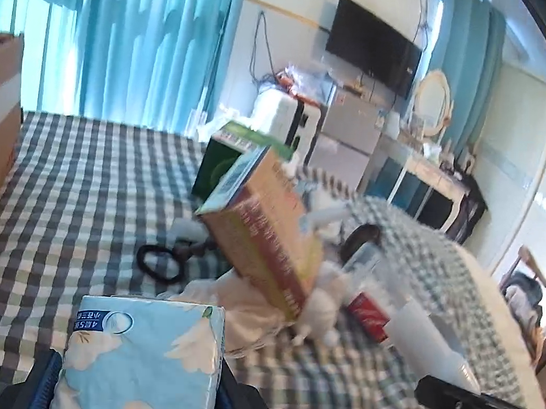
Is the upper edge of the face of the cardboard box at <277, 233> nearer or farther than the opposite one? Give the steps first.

Normal (right, down, forward): [0.83, -0.14, -0.54]
Result: farther

